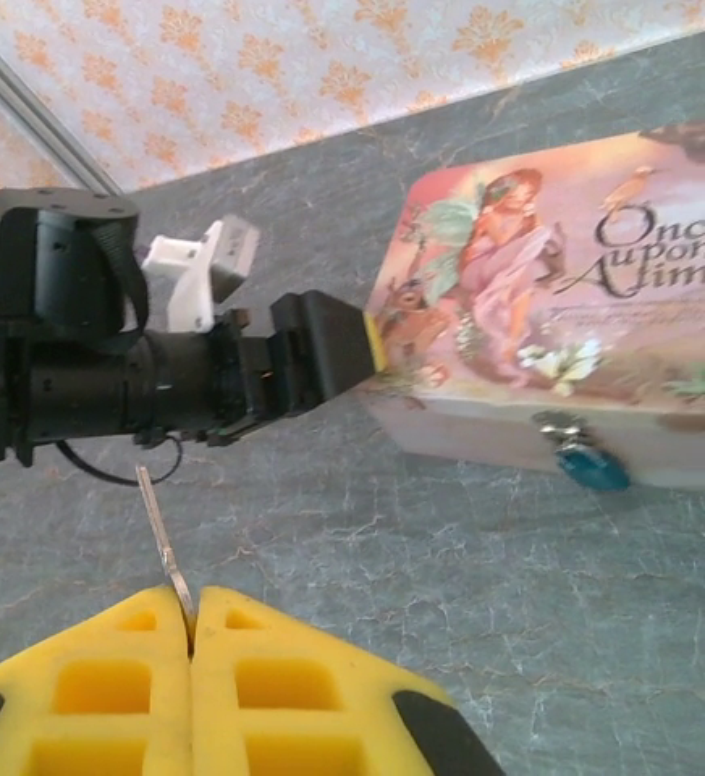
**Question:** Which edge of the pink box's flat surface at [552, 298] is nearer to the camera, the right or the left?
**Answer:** The right edge

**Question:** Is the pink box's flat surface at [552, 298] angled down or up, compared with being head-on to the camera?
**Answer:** Up

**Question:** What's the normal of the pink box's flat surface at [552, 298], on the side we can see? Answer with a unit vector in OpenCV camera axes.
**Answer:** (-0.43, -0.48, -0.76)

